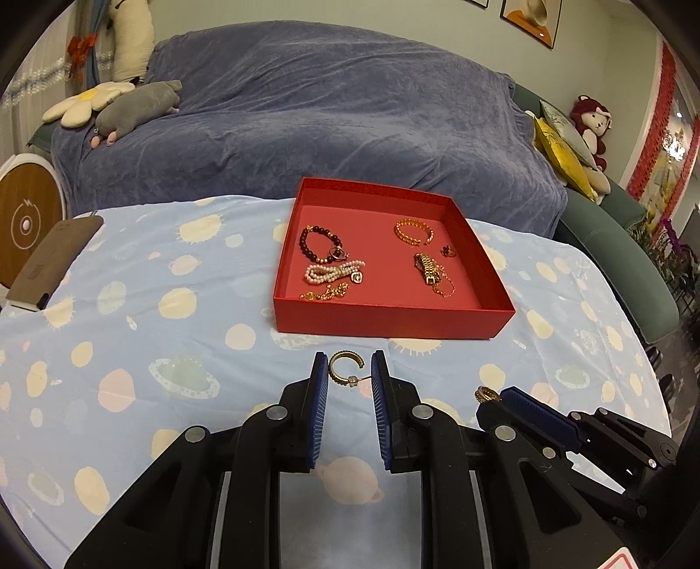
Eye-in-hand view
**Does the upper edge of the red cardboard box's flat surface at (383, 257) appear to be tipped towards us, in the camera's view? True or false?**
false

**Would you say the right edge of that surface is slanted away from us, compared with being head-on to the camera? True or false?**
true

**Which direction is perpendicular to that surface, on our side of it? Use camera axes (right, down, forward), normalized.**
(0.14, -0.68, -0.72)

